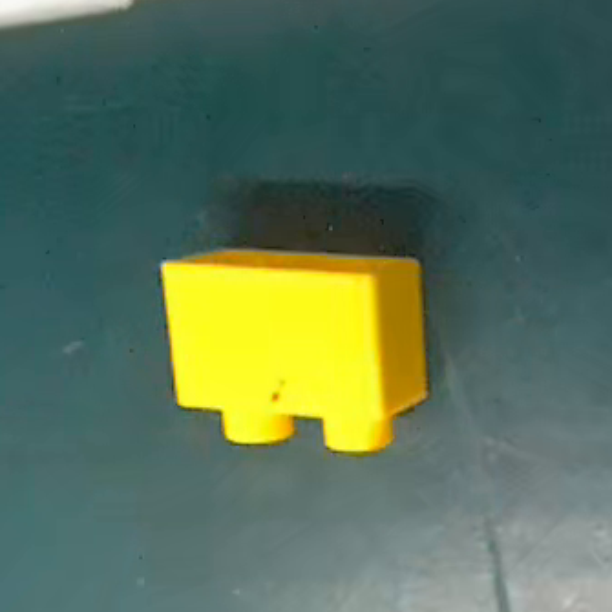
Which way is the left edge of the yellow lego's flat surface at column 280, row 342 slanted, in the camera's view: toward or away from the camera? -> away
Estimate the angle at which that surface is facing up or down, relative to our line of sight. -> down by 12 degrees
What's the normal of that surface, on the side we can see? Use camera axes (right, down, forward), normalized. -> x=-0.46, y=0.16, z=-0.87
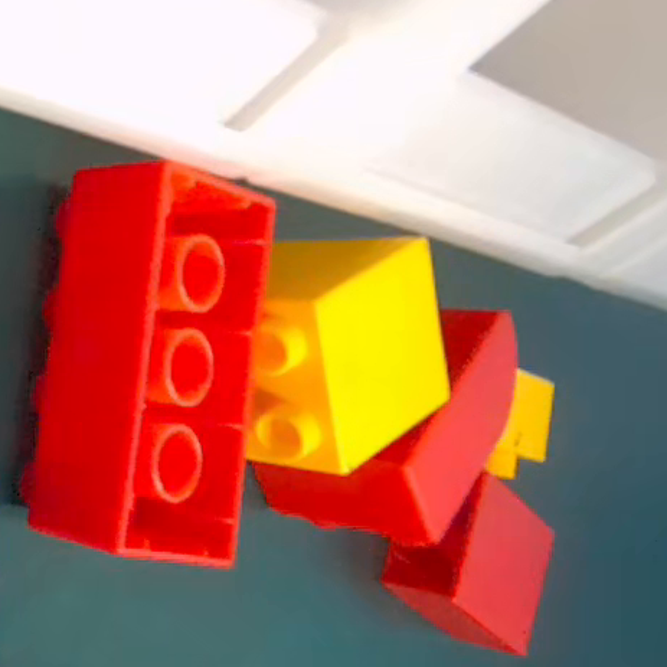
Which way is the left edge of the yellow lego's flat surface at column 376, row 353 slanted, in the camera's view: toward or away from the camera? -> toward
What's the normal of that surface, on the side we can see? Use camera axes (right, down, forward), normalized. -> x=0.85, y=0.04, z=-0.53
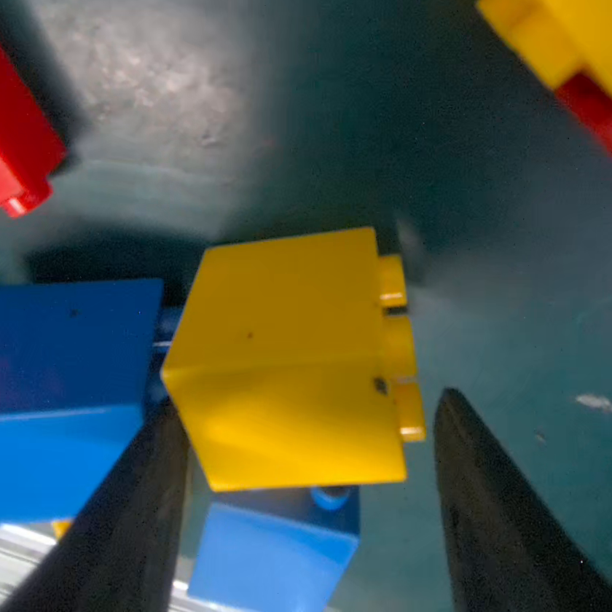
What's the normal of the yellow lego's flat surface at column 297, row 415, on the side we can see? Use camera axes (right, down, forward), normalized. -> x=-0.06, y=0.65, z=-0.76
